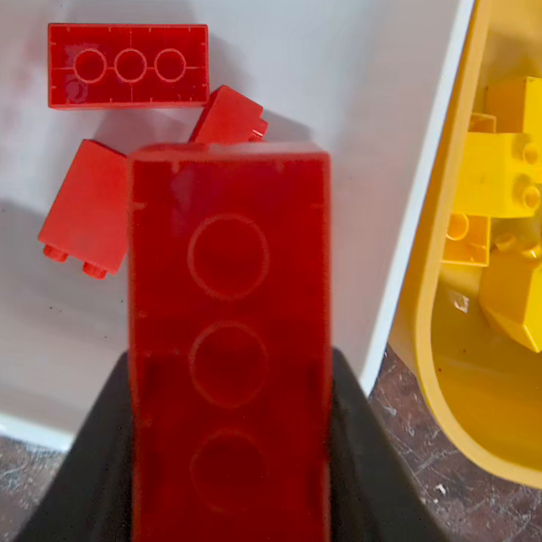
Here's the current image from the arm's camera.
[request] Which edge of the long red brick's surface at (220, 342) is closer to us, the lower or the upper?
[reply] upper
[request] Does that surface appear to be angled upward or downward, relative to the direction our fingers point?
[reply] up
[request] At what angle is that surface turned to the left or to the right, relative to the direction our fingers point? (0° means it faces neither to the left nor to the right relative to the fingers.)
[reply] 0°
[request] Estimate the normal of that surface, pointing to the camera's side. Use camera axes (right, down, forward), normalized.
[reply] (0.09, 0.30, -0.95)
